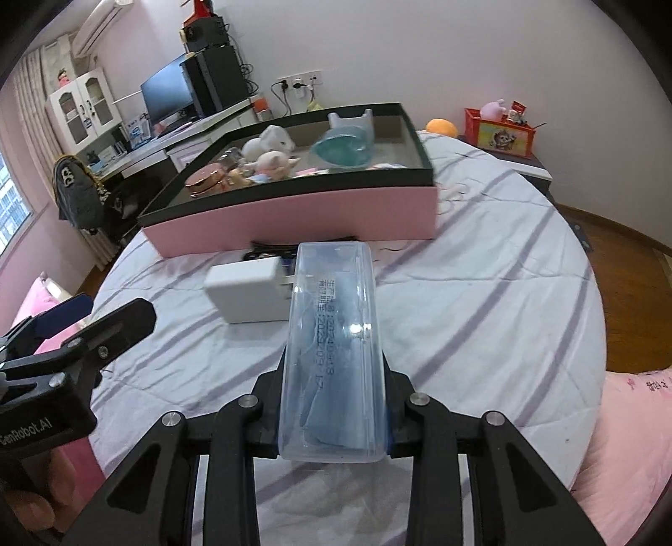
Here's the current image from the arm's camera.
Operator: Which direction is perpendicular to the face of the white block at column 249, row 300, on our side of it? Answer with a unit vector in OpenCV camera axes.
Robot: x=-0.03, y=0.62, z=-0.78
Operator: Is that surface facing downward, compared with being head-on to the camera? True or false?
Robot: True.
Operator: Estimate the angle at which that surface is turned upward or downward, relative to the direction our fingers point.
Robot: 27 degrees down.
